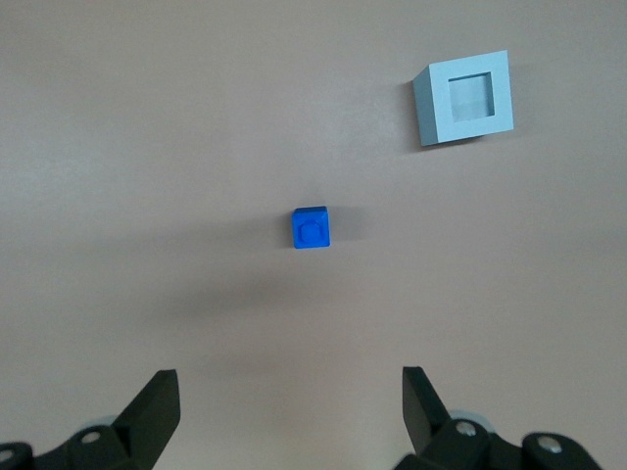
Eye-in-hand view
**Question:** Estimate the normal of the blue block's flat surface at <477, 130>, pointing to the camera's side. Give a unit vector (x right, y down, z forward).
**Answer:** x=-0.05, y=0.18, z=-0.98

